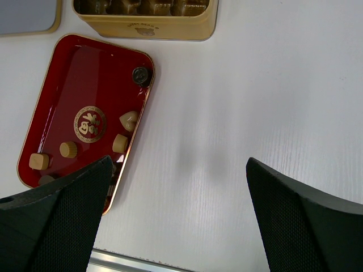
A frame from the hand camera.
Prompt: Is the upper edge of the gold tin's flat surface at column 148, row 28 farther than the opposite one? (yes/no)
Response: no

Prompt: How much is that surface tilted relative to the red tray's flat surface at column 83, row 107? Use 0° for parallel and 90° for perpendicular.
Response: 89°

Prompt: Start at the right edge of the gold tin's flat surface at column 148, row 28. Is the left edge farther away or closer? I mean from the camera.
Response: farther away

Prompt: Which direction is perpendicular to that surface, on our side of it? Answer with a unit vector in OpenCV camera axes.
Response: x=-0.14, y=0.99, z=-0.02

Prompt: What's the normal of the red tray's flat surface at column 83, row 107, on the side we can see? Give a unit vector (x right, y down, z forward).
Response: x=-0.21, y=-0.04, z=-0.98

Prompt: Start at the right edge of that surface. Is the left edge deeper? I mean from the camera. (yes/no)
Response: yes

